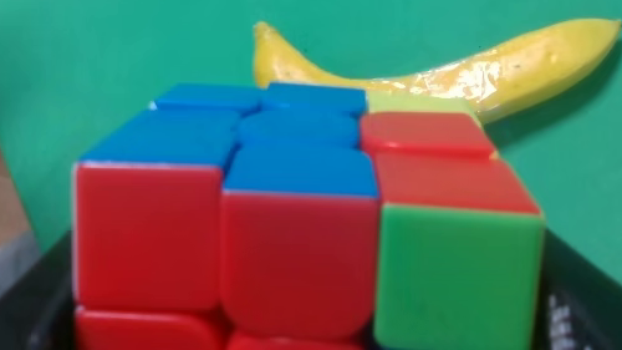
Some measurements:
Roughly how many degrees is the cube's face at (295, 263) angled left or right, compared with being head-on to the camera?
left by 6 deg
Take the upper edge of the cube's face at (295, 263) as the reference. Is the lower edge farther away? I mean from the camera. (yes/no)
yes
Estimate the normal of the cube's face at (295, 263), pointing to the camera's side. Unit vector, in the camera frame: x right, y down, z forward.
[-0.07, 0.33, -0.94]
